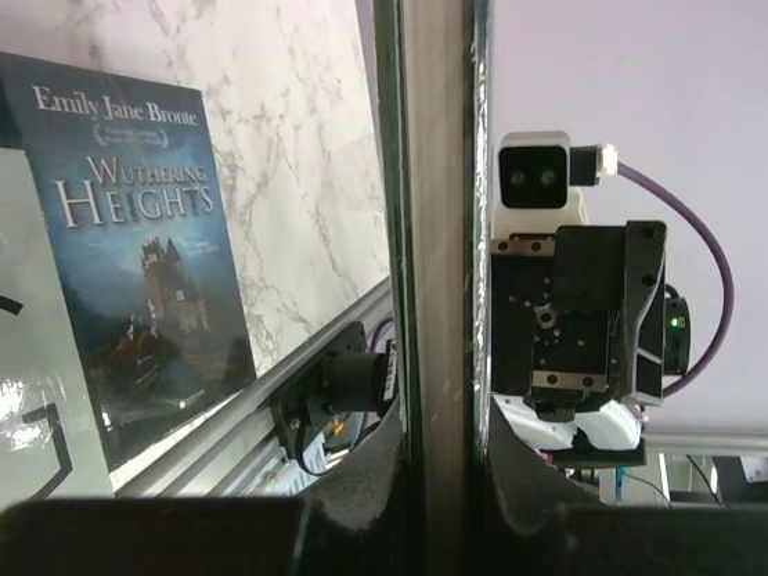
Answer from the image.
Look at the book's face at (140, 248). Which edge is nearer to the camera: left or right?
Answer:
Left.
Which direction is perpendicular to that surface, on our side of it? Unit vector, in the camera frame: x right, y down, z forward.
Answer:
[0.93, -0.04, -0.38]
